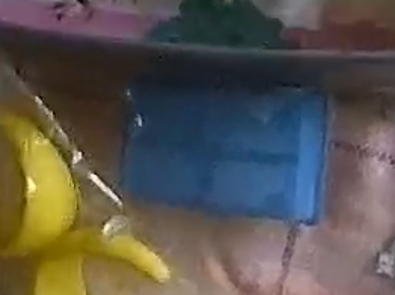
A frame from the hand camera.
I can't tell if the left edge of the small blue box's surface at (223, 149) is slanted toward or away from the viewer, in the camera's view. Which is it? away
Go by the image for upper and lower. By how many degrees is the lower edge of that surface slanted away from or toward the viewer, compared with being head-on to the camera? 1° away
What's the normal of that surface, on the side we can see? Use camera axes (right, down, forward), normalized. (-0.33, 0.02, -0.94)
